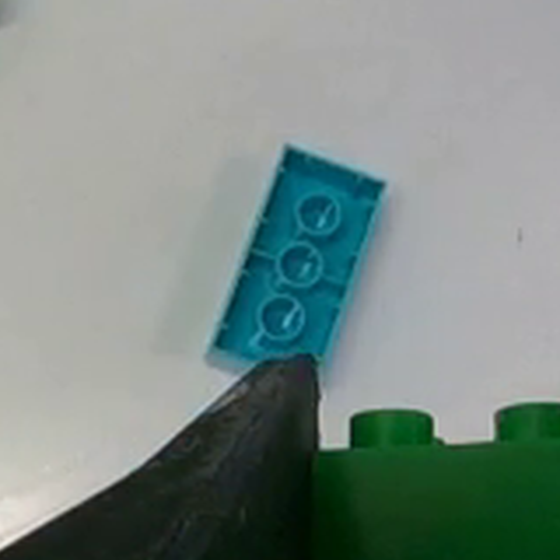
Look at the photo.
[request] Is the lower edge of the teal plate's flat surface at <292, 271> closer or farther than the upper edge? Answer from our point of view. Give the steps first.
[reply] Normal (right, down, forward): (0.21, -0.28, -0.94)
Result: Closer.
